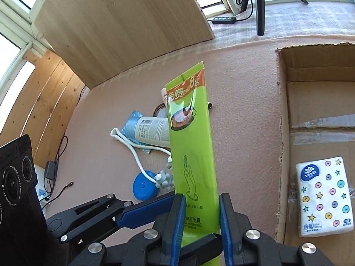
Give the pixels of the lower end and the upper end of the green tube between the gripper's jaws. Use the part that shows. (203, 244) and (183, 63)
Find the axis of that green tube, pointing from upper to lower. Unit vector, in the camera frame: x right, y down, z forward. [0.09, 0.96, -0.27]
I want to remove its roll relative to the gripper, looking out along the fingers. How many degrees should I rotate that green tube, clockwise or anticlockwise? Turn it 8 deg clockwise
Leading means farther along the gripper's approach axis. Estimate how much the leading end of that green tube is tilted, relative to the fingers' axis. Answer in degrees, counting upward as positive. 66
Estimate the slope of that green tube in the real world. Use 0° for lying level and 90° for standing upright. 16 deg
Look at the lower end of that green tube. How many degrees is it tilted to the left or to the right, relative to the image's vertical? 6 deg right
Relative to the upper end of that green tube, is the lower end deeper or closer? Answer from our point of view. Closer
